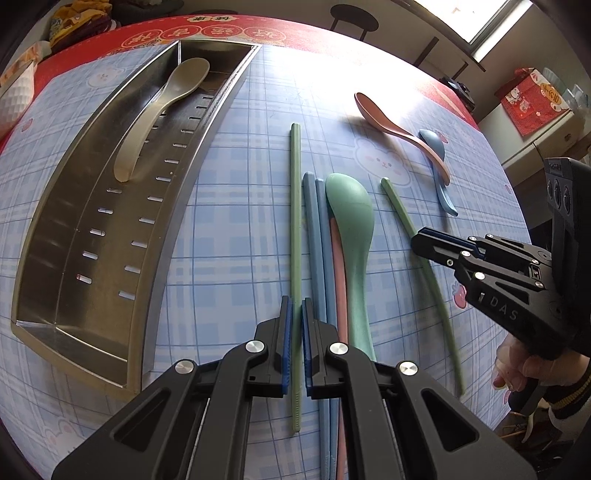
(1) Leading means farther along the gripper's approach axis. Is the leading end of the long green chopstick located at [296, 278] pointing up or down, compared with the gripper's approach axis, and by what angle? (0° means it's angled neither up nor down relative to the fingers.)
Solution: 57° up
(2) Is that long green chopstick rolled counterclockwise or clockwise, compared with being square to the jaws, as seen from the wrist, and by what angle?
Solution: 0°
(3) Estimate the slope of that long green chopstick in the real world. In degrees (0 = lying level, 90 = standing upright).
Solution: 1°
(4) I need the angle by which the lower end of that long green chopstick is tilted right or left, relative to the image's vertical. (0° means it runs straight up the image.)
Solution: 0°
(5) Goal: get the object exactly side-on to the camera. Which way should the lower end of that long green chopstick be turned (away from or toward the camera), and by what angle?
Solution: Turn it 16° away from the camera
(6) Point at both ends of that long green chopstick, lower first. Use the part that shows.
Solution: [296, 432] and [295, 123]
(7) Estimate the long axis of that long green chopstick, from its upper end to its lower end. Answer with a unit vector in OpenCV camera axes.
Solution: [0.00, 0.94, -0.33]
